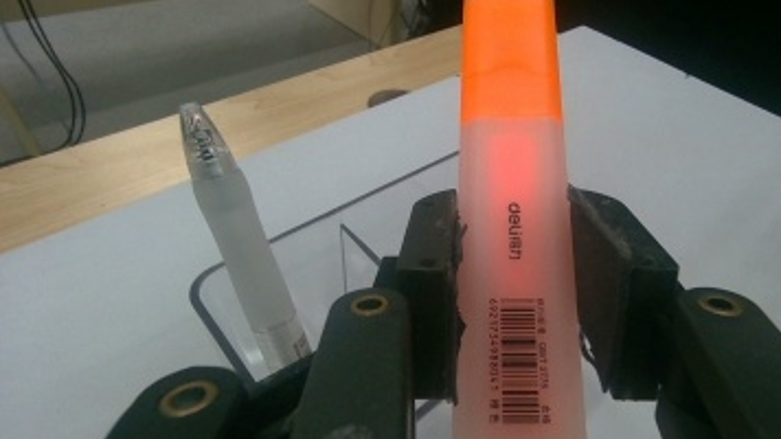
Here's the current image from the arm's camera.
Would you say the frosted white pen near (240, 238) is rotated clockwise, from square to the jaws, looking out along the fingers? no
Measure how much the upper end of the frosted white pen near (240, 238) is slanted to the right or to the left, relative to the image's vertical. to the left by 22 degrees
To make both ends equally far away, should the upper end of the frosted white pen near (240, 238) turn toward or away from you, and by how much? turn it away from me by 18 degrees
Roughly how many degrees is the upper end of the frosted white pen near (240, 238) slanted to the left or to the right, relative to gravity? to the left by 6 degrees
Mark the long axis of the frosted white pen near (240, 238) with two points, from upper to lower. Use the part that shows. (187, 103) and (291, 364)
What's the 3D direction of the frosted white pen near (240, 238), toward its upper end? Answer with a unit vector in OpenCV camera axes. x=-0.24, y=-0.91, z=-0.34
